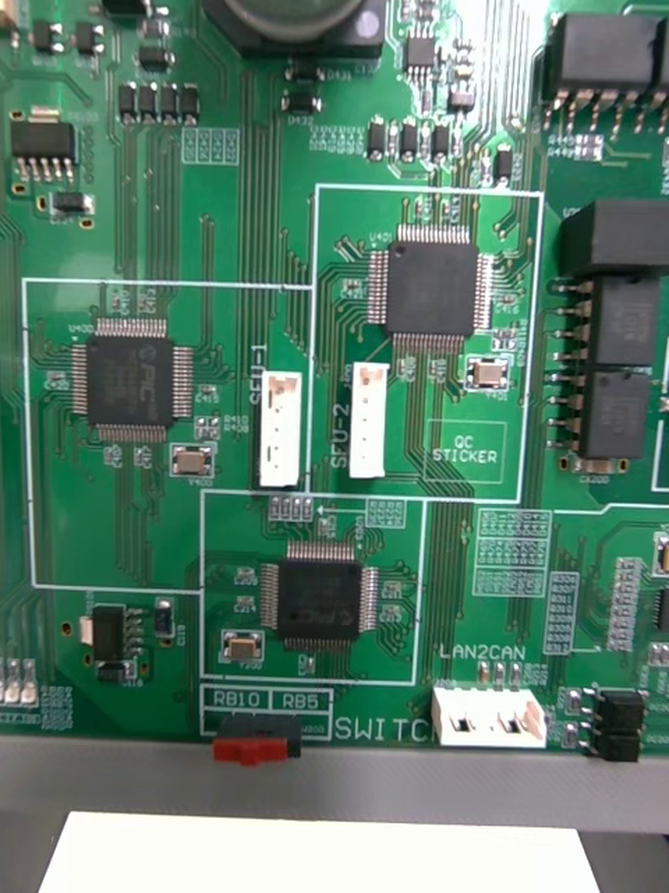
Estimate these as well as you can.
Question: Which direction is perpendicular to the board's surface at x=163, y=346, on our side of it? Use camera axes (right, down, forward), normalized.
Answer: (0.00, 0.12, -0.99)

